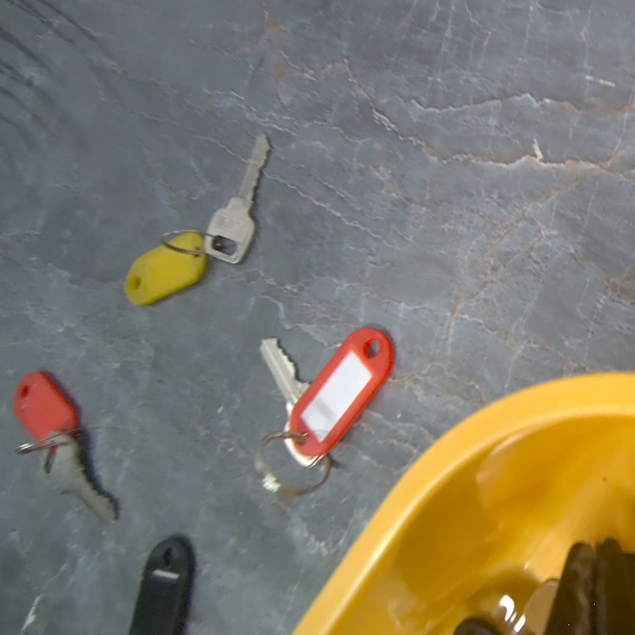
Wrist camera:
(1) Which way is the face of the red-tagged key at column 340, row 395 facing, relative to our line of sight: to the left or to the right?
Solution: left
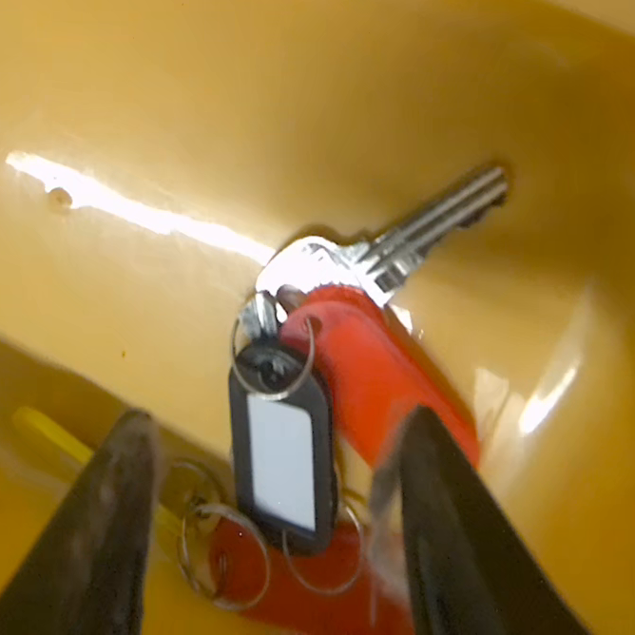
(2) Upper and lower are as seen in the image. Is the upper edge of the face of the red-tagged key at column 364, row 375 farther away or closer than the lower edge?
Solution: closer
